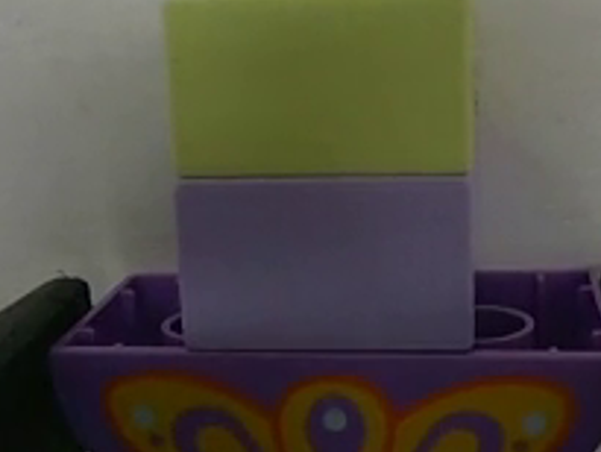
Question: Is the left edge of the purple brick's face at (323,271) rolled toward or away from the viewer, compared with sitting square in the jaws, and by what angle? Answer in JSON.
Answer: {"direction": "away", "degrees": 5}

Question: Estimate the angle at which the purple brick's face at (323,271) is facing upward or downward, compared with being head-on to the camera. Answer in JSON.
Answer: {"direction": "down", "degrees": 16}

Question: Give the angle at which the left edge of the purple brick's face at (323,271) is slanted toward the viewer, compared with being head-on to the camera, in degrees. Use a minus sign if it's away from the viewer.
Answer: -8

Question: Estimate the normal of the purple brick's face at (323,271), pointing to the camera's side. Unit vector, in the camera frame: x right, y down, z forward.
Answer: [-0.16, 0.23, -0.96]

